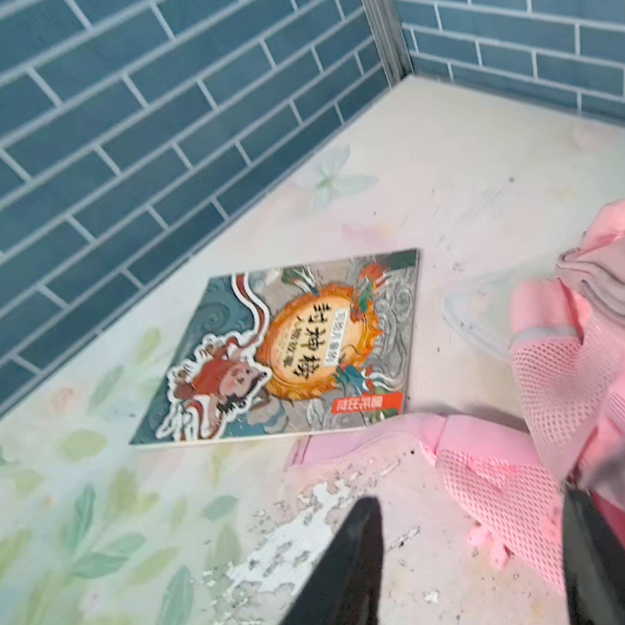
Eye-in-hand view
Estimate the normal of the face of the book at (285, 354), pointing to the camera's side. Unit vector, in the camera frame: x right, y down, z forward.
x=-0.41, y=-0.58, z=-0.70
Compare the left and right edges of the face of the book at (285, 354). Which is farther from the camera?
the left edge
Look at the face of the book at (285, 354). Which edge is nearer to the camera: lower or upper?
the lower edge
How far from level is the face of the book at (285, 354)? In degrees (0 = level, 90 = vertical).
1°
